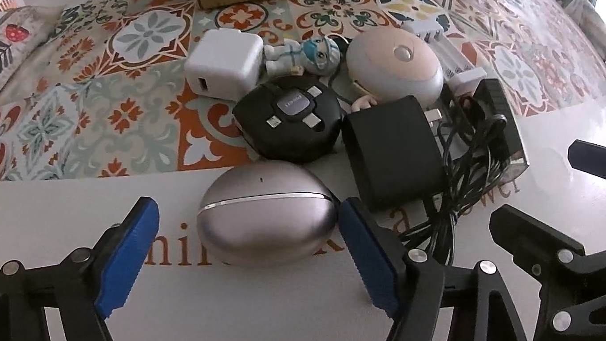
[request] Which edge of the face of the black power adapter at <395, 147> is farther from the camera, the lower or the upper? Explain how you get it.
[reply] Normal (right, down, forward): x=-0.06, y=-0.25, z=-0.97
Result: The upper edge.
